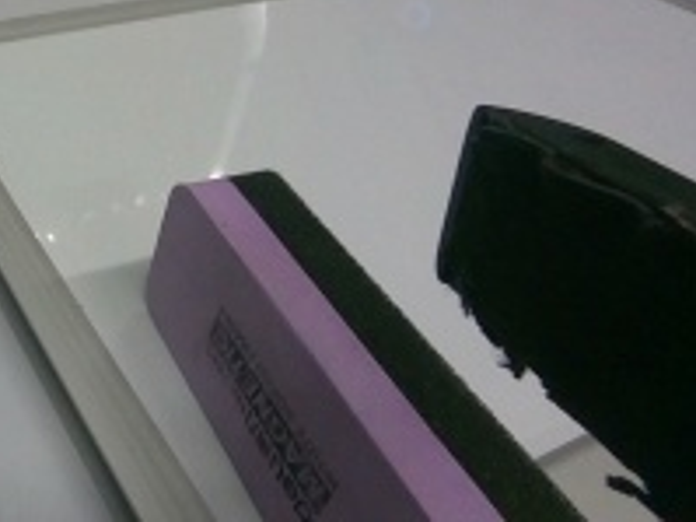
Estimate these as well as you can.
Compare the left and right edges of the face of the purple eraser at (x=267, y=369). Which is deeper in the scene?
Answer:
Left.
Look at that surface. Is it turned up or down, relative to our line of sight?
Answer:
Down.
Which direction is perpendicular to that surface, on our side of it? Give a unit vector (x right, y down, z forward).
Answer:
[-0.77, 0.16, -0.62]
